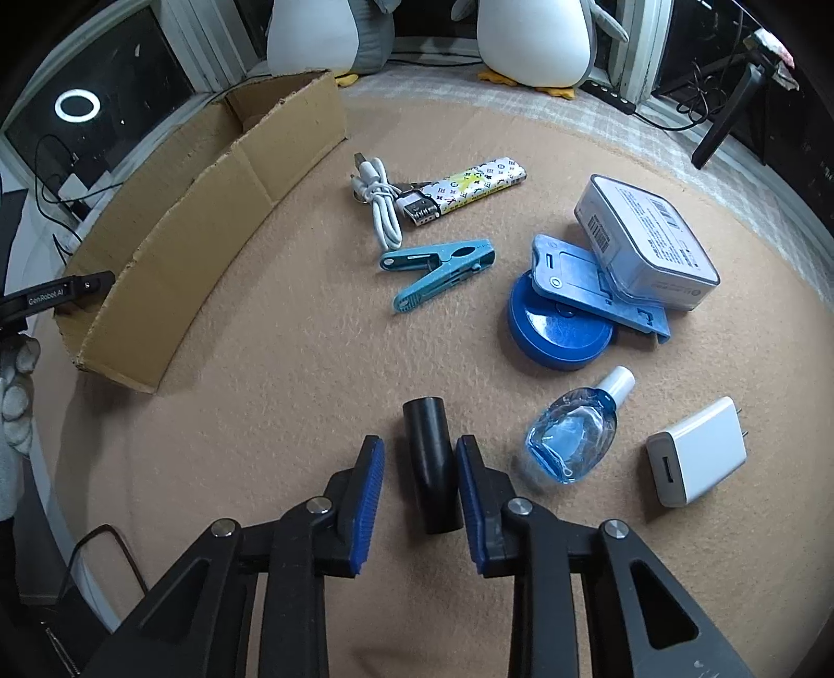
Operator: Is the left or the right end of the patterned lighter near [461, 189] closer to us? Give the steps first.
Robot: Ends: right [522, 164]; left [401, 217]
Axis, left to right (right, down, forward): (0.85, -0.52, 0.10)
Result: left
